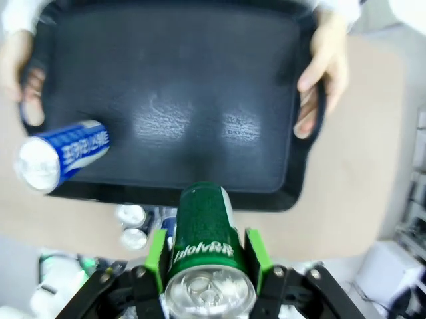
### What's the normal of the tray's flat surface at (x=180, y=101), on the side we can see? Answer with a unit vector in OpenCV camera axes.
(0.05, 0.23, -0.97)

